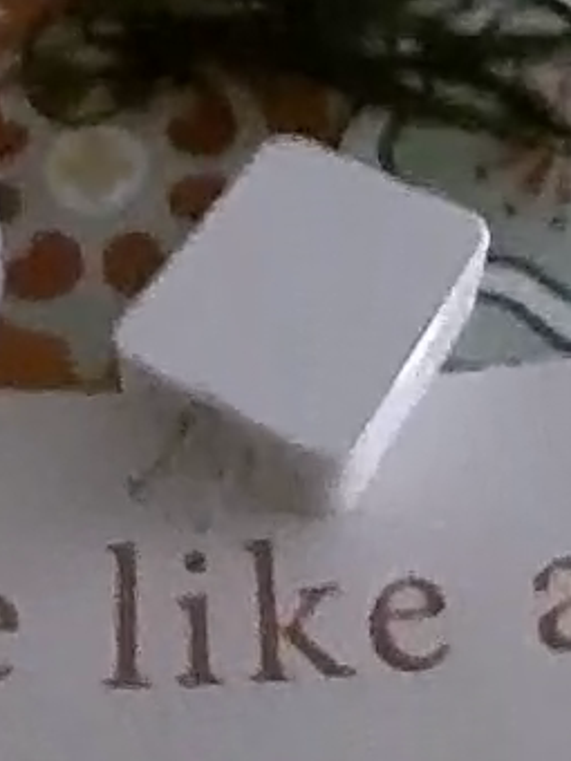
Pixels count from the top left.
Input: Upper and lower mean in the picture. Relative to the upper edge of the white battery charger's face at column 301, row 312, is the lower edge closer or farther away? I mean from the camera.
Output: closer
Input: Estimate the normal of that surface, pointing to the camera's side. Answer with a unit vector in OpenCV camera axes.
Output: [0.02, -0.49, -0.87]
